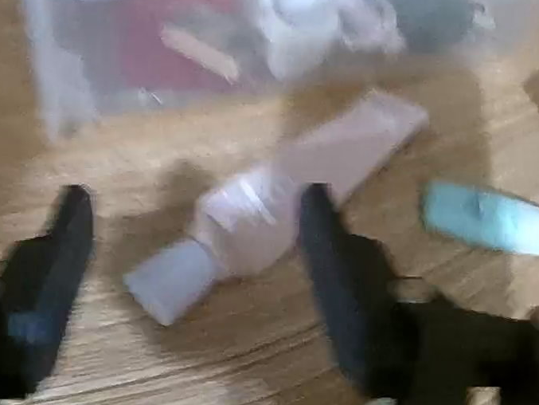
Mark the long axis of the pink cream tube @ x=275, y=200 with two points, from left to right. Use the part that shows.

x=137, y=301 and x=406, y=90

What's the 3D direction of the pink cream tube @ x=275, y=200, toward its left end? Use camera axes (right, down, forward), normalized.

(-0.70, 0.54, -0.47)

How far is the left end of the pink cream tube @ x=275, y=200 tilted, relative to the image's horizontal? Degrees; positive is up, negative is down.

-38

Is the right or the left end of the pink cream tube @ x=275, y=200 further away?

The right end

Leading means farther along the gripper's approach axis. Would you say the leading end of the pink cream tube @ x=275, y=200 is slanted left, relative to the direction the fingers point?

No

